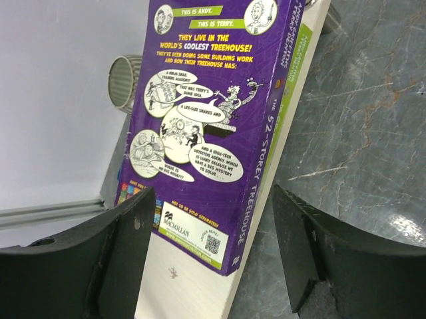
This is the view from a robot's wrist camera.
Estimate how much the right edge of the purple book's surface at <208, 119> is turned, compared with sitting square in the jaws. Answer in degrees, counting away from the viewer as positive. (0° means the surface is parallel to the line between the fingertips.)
-34
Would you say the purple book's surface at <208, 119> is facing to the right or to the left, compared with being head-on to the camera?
Left
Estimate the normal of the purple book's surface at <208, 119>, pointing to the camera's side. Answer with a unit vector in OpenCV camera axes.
[-0.57, 0.03, -0.82]
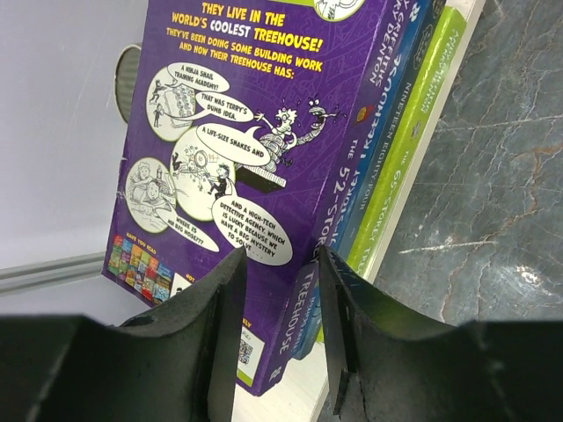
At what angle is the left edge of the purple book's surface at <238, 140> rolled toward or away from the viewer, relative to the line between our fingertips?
Away by 29 deg
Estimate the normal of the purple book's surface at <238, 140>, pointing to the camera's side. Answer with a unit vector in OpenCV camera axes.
[-0.49, 0.11, -0.86]
